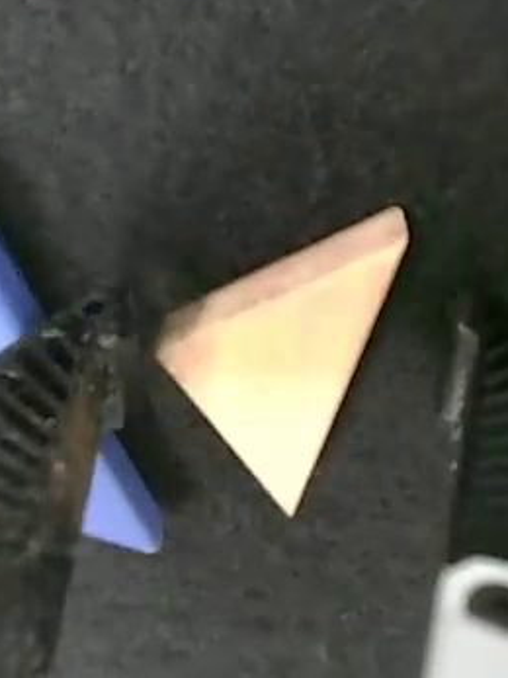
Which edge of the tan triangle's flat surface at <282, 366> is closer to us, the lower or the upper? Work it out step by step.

Normal (right, down, forward): [-0.01, 0.65, -0.76]
Result: upper

